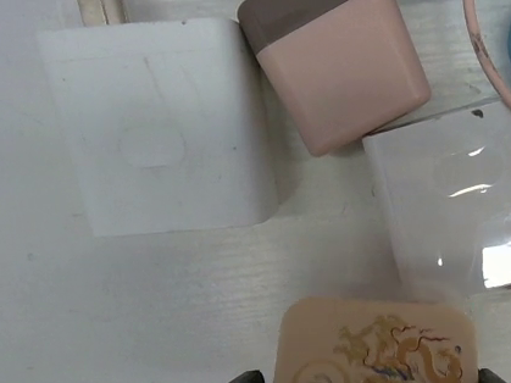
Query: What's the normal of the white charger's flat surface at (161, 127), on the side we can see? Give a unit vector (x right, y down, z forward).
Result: (-0.23, 0.14, -0.96)
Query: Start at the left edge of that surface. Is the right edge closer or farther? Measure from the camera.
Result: closer
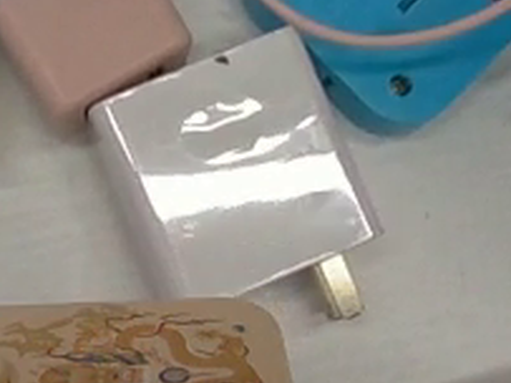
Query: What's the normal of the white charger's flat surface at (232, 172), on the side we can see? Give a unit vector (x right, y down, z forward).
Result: (0.18, -0.15, -0.97)
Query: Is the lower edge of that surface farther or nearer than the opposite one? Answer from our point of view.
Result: nearer
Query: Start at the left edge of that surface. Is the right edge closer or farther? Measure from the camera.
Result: farther
